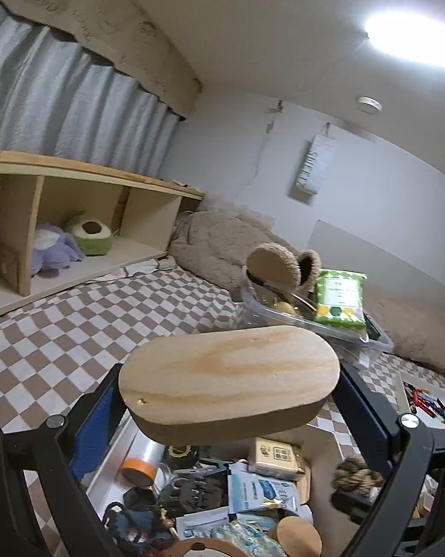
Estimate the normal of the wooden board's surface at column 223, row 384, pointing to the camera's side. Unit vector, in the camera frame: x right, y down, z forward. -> x=0.02, y=-0.81, z=-0.59
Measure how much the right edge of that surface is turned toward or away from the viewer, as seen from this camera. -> Away by 1°.
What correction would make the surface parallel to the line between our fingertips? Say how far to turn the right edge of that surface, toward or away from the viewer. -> Turn it toward the viewer by 1°.
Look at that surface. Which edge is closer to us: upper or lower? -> Lower.
